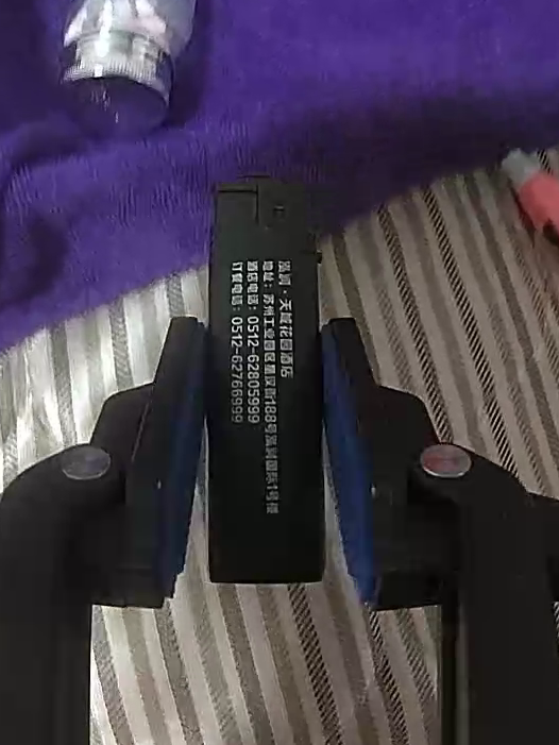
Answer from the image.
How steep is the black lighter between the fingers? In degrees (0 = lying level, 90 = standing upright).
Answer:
3 degrees
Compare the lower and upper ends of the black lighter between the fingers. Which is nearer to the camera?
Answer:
lower
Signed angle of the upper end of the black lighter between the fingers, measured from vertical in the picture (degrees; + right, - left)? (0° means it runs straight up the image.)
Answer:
1
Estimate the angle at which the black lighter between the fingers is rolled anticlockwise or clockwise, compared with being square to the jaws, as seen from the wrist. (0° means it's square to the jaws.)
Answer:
1 degree clockwise
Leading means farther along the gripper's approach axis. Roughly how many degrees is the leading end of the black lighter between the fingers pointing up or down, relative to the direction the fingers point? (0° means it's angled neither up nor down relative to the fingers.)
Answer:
46 degrees up
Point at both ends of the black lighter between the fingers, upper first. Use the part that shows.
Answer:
(267, 179) and (261, 583)
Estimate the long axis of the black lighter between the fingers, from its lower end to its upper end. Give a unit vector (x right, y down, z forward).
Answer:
[0.01, -0.98, 0.18]
